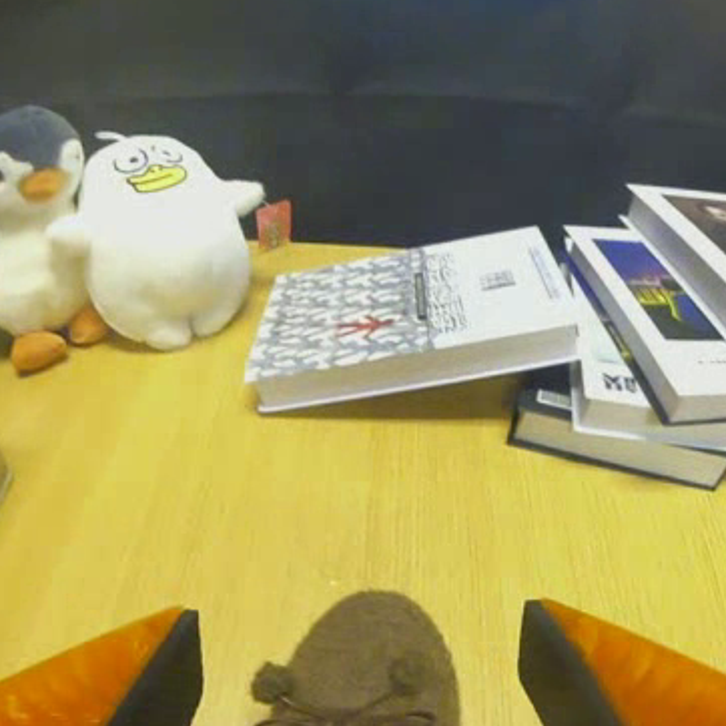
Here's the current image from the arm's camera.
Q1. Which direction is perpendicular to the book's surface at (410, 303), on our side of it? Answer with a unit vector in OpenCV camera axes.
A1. (-0.26, -0.75, -0.60)

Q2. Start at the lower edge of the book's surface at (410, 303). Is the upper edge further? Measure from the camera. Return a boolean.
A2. true

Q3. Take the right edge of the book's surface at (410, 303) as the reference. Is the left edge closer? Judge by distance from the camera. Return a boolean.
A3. false

